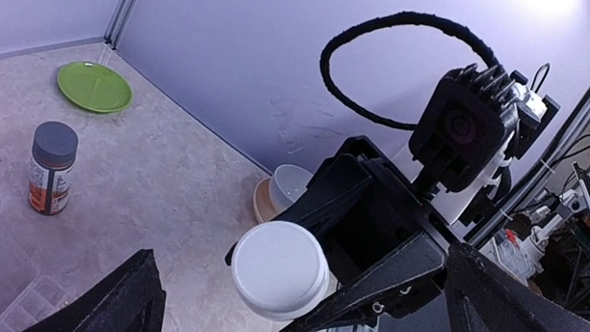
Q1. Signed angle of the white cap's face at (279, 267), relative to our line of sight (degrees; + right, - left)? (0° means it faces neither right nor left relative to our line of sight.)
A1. -4

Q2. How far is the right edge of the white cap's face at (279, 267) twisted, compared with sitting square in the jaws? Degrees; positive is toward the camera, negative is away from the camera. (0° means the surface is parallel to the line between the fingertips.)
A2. 0

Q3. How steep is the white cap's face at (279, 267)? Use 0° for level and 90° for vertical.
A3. 46 degrees

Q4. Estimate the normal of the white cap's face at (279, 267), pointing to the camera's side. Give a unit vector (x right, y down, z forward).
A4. (-0.03, -0.41, -0.91)

